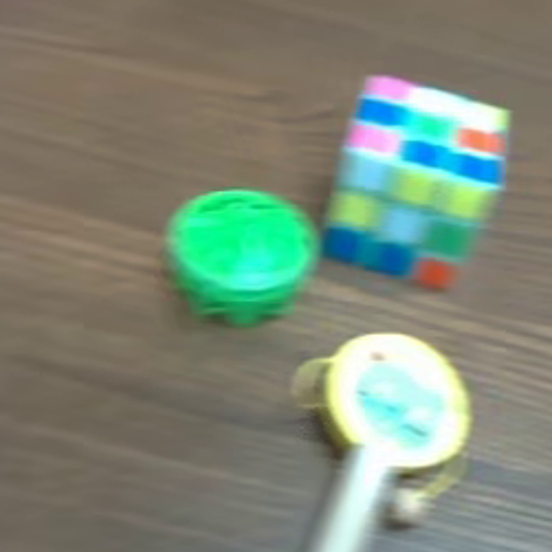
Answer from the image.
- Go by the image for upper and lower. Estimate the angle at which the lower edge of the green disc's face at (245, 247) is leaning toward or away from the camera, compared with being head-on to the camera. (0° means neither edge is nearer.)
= toward by 43°
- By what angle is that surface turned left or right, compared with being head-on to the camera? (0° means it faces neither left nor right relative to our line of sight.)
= right by 8°
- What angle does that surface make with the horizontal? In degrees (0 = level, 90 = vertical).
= 3°
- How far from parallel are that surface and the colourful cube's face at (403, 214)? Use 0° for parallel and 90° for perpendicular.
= 89°
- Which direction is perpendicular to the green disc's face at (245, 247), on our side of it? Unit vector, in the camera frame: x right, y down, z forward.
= x=0.13, y=-0.65, z=-0.75
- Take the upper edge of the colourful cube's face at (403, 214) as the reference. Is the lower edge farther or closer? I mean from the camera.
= farther
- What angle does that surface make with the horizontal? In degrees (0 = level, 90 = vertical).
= 89°
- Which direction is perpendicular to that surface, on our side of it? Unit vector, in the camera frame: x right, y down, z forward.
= x=-0.27, y=0.69, z=-0.67
